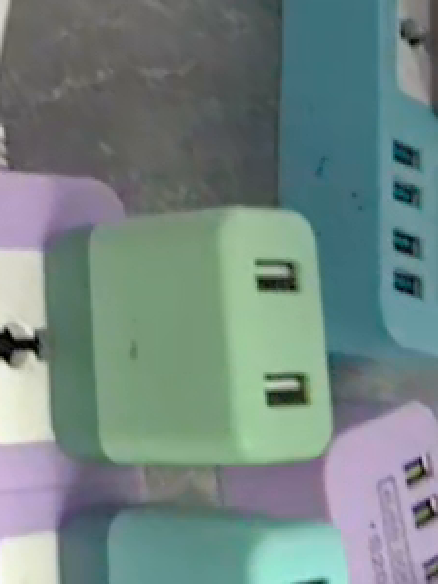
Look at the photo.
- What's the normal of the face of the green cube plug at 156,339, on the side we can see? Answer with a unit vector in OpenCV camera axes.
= (-0.62, 0.04, -0.78)
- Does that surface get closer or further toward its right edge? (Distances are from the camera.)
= closer
